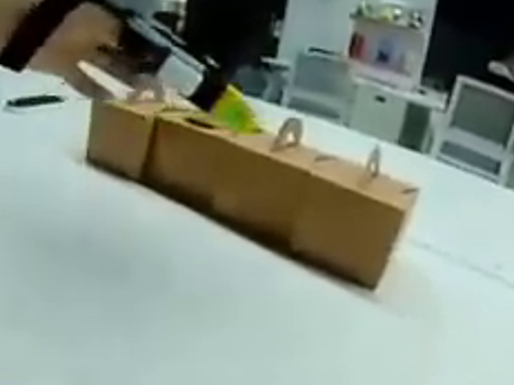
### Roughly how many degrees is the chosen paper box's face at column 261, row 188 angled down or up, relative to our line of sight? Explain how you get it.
Normal (right, down, forward): x=-0.53, y=0.16, z=-0.83
Result: 10 degrees down

